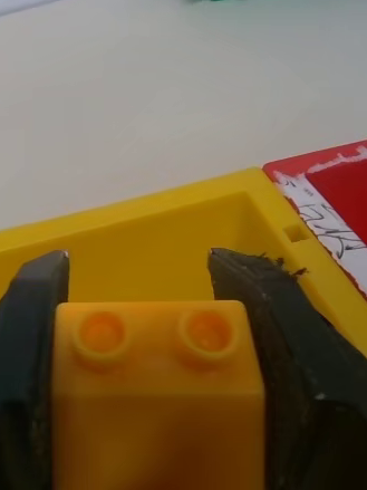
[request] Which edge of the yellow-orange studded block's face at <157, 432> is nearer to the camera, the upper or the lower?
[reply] The upper edge.
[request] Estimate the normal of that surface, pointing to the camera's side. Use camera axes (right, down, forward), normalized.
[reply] x=0.18, y=0.23, z=-0.96
